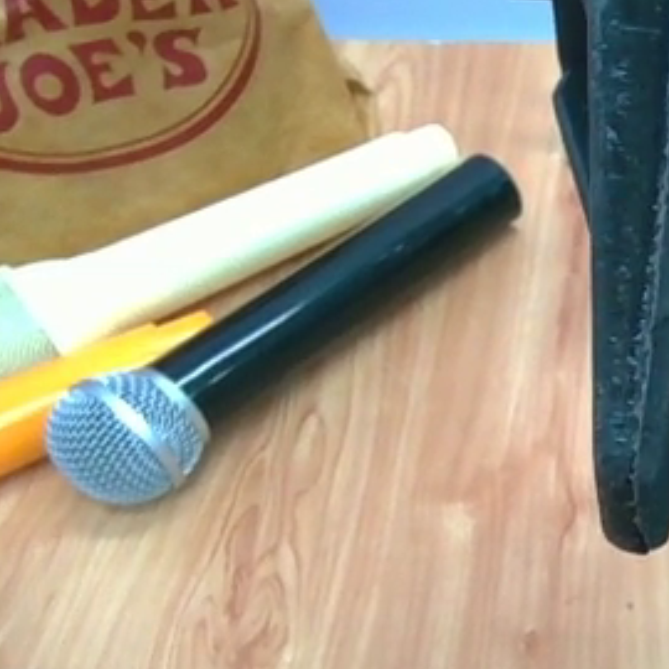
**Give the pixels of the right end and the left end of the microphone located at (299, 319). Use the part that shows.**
(506, 172) and (71, 482)

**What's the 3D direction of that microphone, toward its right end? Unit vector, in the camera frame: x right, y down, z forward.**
(0.71, -0.57, 0.42)

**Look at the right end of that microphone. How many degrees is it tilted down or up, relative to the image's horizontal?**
35° up

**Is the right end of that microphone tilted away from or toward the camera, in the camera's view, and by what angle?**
25° away

